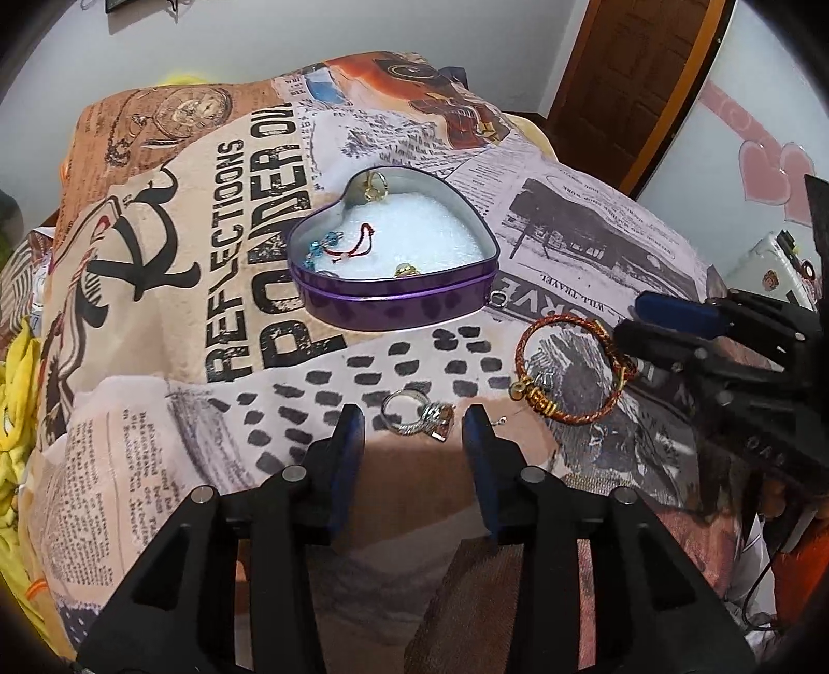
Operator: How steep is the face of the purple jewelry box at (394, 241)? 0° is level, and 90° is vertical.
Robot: 4 degrees
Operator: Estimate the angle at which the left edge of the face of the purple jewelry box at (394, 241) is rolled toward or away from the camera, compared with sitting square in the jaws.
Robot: 2 degrees away
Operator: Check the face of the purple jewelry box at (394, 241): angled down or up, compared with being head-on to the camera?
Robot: Up
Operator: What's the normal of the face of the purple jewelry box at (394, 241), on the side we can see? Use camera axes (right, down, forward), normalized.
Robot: [-0.03, -0.56, -0.83]
